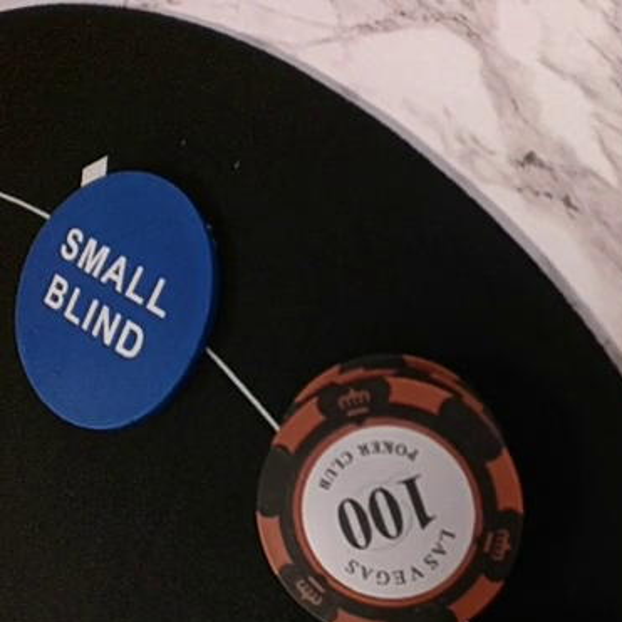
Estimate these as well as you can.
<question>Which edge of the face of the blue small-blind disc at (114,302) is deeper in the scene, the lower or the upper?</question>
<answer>the upper edge</answer>
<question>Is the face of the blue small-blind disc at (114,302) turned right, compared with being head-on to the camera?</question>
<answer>no</answer>
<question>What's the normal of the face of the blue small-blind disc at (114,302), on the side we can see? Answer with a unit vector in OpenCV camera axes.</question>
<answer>[-0.28, -0.17, -0.95]</answer>
